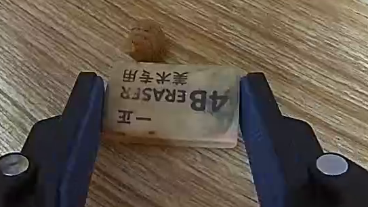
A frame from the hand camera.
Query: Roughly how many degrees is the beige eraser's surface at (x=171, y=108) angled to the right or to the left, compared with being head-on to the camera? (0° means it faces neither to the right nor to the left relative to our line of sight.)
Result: 4 degrees left.
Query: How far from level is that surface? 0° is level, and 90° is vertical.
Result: 3 degrees.
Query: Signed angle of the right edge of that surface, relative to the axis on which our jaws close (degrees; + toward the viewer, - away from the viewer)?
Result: 5
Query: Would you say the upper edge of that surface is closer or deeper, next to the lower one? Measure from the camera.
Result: Deeper.
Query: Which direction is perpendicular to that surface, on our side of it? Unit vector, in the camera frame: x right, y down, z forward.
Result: [-0.05, -0.28, -0.96]
